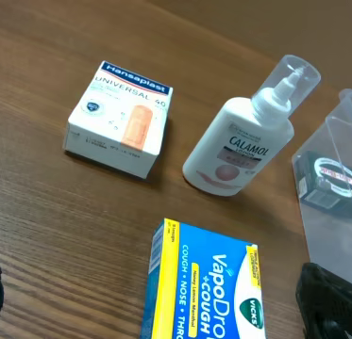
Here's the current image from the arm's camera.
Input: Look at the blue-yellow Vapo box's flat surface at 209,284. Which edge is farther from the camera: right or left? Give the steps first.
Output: Normal (right, down, forward): [0.34, -0.64, -0.68]
Result: right
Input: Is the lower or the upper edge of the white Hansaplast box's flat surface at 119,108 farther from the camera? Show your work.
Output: Normal (right, down, forward): [0.37, -0.60, -0.71]
Result: upper
